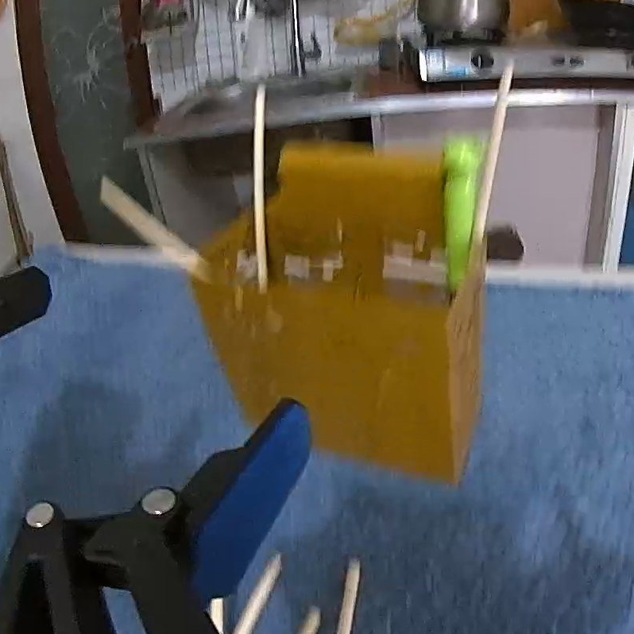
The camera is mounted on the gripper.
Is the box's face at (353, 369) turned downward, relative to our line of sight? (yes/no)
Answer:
yes
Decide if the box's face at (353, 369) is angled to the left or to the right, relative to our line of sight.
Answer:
to the left
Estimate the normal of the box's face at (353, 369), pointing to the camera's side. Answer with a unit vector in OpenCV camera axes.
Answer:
(-0.47, 0.60, -0.65)
